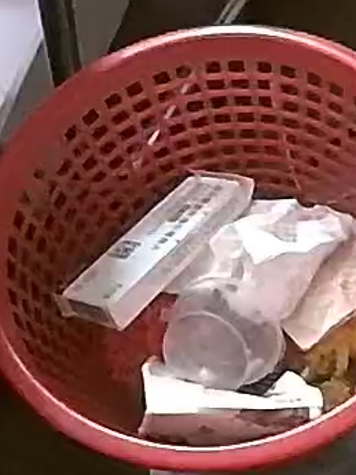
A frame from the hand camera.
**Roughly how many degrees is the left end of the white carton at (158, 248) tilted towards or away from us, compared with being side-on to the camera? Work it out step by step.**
Ends: left (76, 327); right (241, 169)
Axis, right to left (right, down, forward): (-0.66, 0.63, -0.41)
Result: Towards by 23°

